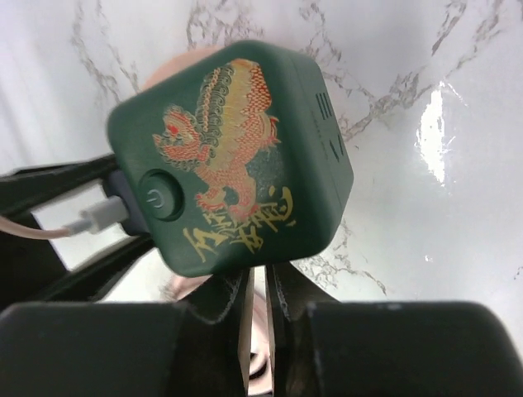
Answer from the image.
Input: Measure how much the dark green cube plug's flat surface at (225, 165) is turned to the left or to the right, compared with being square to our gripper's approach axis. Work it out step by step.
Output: Normal (right, down, forward): (-0.36, 0.27, -0.89)
Fingers: (0.00, -0.76, 0.65)
Result: To the left by 24°
